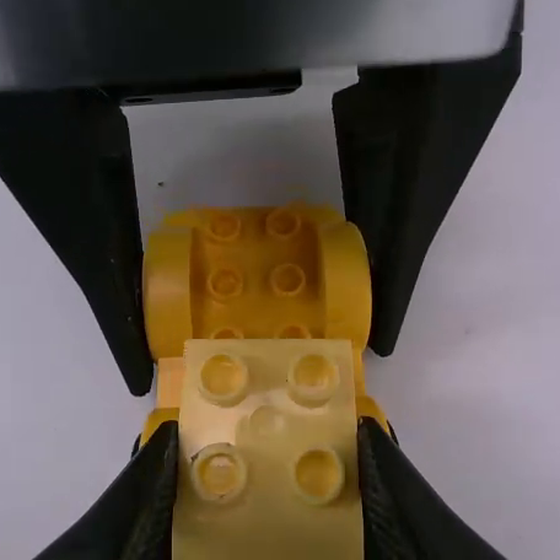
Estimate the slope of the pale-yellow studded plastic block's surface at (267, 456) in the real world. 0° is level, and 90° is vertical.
5 degrees.
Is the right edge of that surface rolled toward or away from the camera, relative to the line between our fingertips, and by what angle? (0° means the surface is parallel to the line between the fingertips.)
1 degree away.
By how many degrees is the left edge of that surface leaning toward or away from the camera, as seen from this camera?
0 degrees.
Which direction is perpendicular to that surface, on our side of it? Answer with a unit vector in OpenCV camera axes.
[0.02, -0.44, -0.90]
